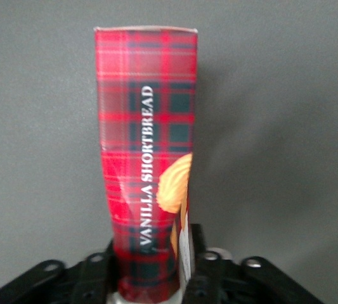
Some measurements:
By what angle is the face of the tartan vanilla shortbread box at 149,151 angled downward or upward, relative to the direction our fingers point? 3° down
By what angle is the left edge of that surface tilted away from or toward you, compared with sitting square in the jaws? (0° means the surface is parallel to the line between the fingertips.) 3° toward
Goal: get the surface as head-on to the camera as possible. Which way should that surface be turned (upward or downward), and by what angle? Turn it 11° up
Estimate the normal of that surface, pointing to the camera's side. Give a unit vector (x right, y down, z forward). x=0.02, y=0.20, z=-0.98
